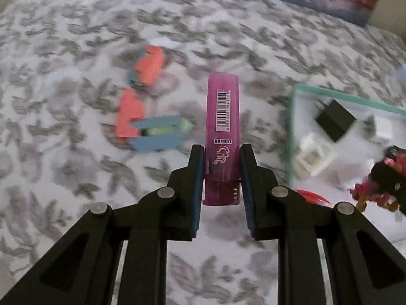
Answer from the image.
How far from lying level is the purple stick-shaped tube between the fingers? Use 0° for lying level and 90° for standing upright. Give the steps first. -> Ends: lower column 221, row 205; upper column 224, row 73
Axis, upper to lower (right, down, forward): x=-0.05, y=0.99, z=-0.16
Up: x=0.04, y=-0.30, z=-0.95
Result: 8 degrees
